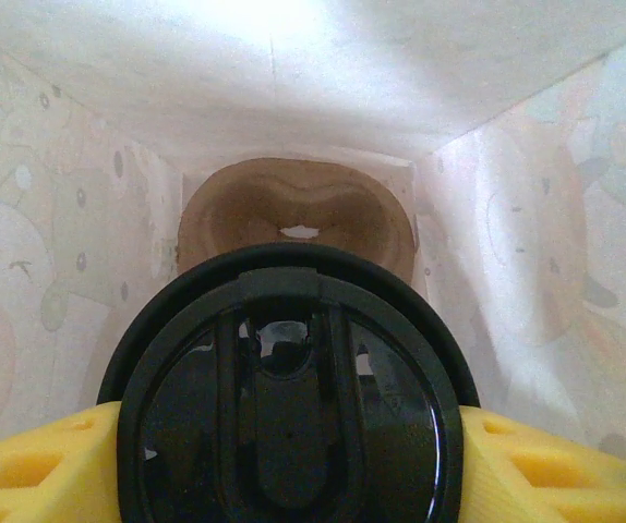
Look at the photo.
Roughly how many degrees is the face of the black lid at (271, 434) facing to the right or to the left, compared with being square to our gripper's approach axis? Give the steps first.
Normal (right, down, forward): (0.10, -0.33, -0.94)
Fingers: (-0.05, -0.43, 0.90)
Result: 4 deg right

